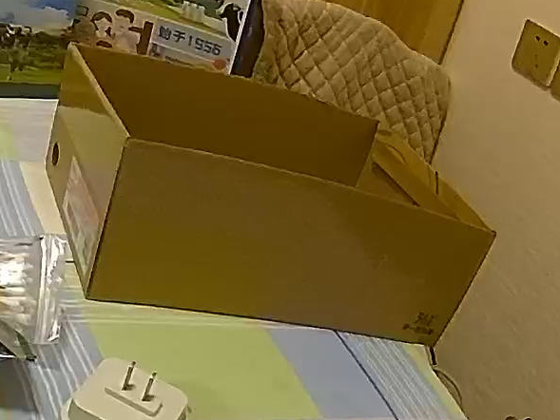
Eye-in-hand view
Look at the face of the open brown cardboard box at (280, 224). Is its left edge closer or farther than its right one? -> Closer.
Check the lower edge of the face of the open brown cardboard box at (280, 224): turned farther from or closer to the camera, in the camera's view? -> Farther from the camera.
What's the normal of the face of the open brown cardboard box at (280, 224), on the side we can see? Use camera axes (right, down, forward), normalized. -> x=0.36, y=0.52, z=-0.77
